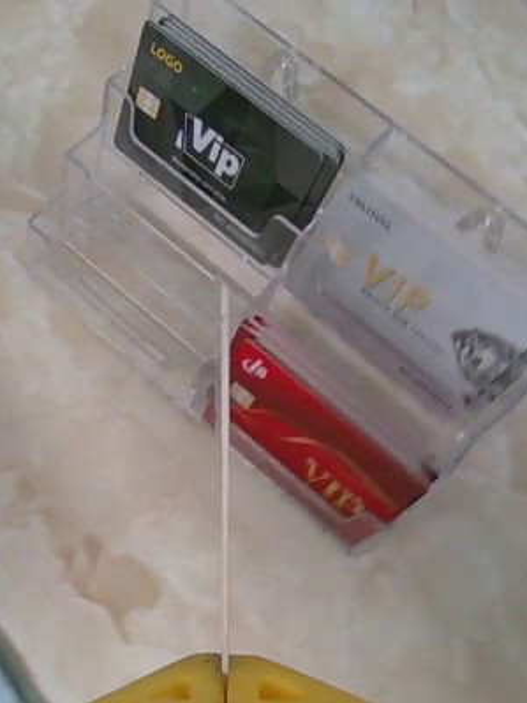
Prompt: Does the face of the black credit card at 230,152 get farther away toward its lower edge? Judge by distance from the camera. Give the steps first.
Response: Normal (right, down, forward): [-0.53, 0.42, -0.74]
Result: Yes

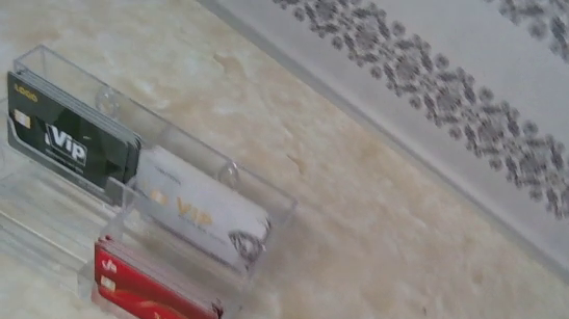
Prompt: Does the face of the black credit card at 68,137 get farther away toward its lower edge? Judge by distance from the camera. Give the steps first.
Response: Normal (right, down, forward): [-0.39, 0.27, -0.88]
Result: Yes

